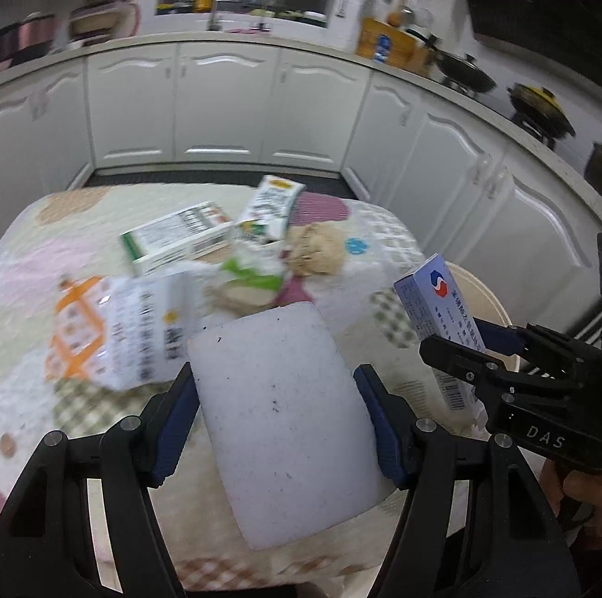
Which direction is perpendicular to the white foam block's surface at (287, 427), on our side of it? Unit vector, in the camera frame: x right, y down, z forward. x=0.07, y=-0.58, z=-0.81
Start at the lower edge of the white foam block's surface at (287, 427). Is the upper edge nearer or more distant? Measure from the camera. More distant.
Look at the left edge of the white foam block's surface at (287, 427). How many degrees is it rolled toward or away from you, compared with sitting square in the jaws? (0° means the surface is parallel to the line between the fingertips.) Away from me by 1 degree.
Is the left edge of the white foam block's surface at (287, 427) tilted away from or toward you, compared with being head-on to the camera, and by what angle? Toward me by 2 degrees.
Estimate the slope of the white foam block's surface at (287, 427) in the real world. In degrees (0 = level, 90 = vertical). 10 degrees.
